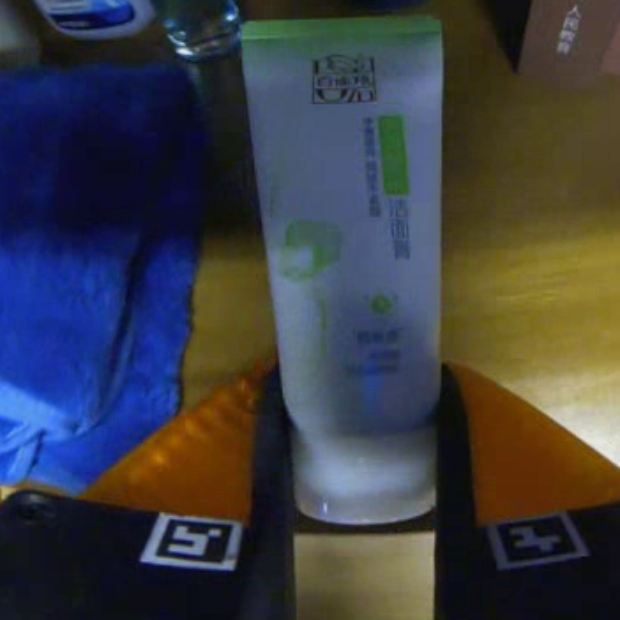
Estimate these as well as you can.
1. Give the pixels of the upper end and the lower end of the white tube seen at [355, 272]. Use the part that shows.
[345, 17] and [368, 523]
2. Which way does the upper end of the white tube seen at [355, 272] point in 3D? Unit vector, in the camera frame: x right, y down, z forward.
(-0.06, -0.90, -0.43)
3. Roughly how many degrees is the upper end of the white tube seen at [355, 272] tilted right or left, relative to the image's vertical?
Left by 3 deg
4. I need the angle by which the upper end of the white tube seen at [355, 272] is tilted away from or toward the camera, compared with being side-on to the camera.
Toward the camera by 29 deg
